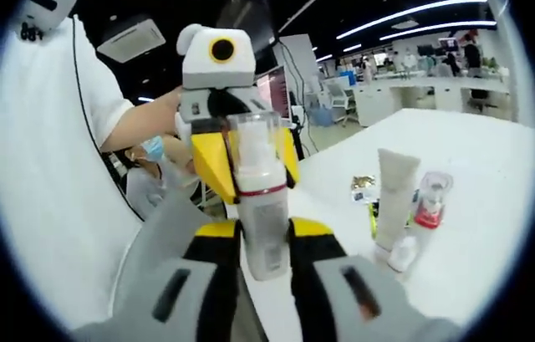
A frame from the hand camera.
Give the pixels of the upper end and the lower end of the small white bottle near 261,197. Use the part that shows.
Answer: 253,112 and 270,279
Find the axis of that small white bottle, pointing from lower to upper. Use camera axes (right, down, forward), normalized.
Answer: x=-0.07, y=-0.92, z=-0.38
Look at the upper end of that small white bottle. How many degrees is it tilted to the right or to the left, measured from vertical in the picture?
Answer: 6° left
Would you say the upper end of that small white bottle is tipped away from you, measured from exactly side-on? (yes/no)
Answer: no
